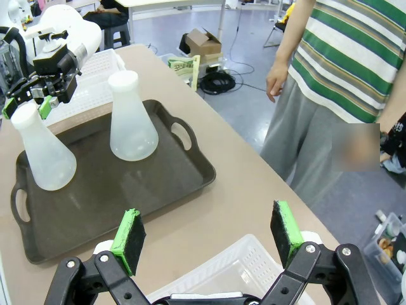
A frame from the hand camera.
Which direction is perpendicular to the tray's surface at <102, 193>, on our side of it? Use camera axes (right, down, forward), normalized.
(0.07, -0.65, -0.75)
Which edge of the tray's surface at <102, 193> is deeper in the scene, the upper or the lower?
The upper edge
